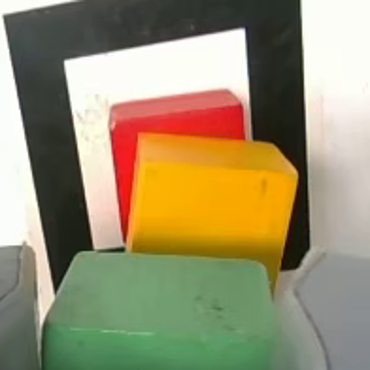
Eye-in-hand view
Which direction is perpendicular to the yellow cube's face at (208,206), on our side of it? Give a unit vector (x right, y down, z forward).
(0.04, 0.12, -0.99)
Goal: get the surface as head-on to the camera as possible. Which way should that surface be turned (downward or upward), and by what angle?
turn it 8 degrees up
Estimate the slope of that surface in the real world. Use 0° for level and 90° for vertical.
8 degrees
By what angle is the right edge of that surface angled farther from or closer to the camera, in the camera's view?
4 degrees farther
